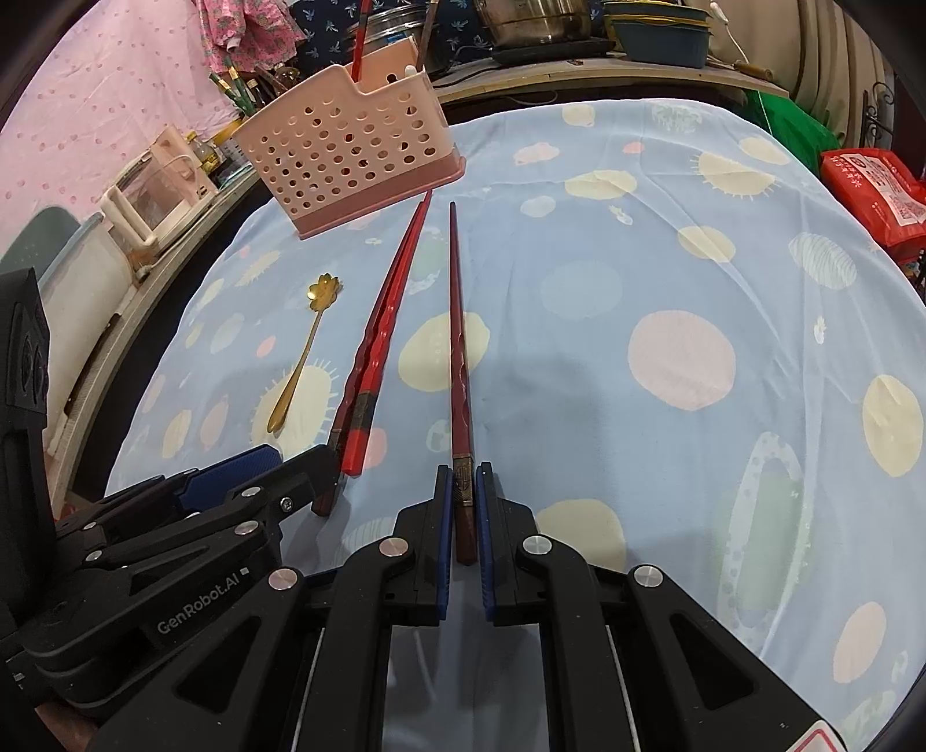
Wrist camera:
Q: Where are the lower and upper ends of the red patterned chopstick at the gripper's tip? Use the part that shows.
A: x=466, y=564 and x=453, y=202
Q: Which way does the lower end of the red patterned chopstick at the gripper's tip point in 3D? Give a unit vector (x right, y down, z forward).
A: [0.04, 0.79, -0.61]
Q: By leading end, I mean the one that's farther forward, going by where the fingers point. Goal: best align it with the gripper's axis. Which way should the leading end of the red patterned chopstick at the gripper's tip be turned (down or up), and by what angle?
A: Turn it down by 40 deg.
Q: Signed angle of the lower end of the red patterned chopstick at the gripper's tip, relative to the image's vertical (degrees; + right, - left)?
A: 2
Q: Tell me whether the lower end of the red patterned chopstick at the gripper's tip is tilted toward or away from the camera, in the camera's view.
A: Toward.
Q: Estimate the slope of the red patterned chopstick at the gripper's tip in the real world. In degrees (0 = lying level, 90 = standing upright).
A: 1 deg.
